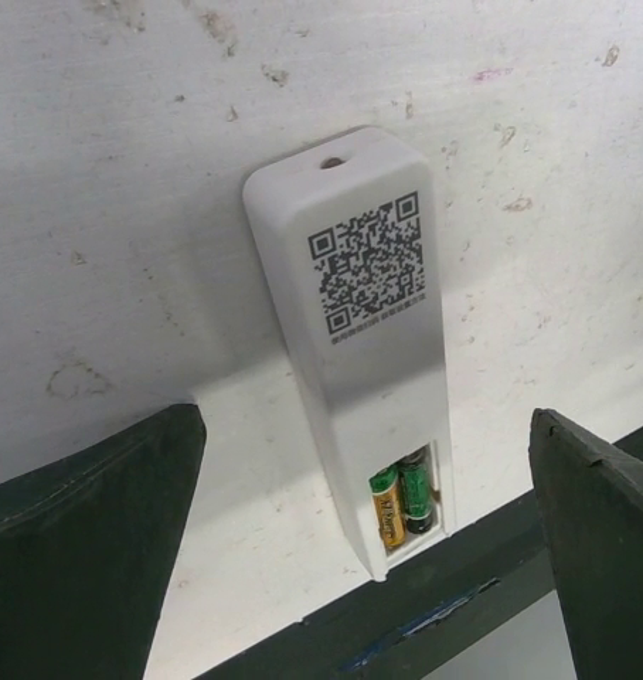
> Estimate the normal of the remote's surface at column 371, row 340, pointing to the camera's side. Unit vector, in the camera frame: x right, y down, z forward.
x=0.46, y=0.54, z=-0.70
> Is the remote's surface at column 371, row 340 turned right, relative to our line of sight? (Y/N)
Y
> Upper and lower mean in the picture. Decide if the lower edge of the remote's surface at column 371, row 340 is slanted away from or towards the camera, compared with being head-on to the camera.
away
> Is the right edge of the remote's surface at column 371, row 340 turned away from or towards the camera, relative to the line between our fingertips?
away
